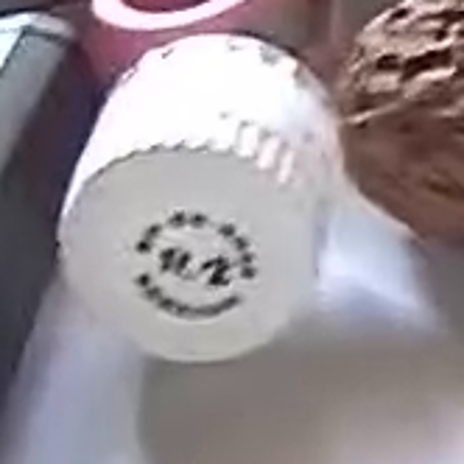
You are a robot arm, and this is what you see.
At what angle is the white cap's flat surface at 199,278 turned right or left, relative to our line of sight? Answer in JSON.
{"direction": "left", "degrees": 10}

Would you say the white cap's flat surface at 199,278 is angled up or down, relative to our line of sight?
Down

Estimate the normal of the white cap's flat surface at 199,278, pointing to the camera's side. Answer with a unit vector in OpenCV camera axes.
x=-0.13, y=0.58, z=-0.81

